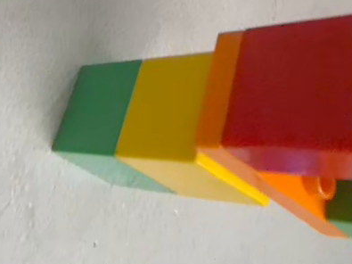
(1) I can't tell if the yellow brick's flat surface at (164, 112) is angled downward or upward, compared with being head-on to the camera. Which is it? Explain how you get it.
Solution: Normal (right, down, forward): (-0.68, -0.35, -0.65)
Result: Upward
